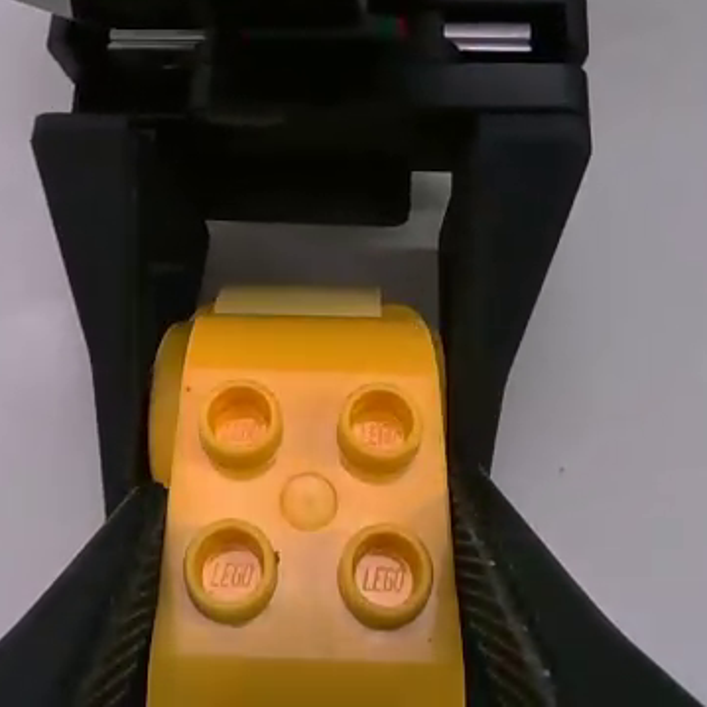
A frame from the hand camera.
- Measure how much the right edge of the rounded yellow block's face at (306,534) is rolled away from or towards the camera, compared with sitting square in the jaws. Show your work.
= Normal (right, down, forward): x=0.03, y=-0.44, z=-0.90
Line between the fingertips: x=1.00, y=-0.01, z=0.08
Result: towards the camera by 2 degrees
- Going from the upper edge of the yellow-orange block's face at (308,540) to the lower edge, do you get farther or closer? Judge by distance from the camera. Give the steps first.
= Normal (right, down, forward): x=0.02, y=-0.44, z=-0.90
Result: closer
